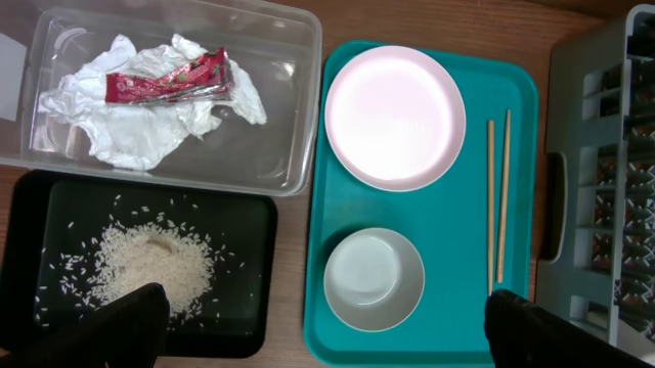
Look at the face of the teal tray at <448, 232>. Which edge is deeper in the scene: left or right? the right edge
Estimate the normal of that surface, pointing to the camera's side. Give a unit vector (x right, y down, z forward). x=0.16, y=-0.03, z=-0.99
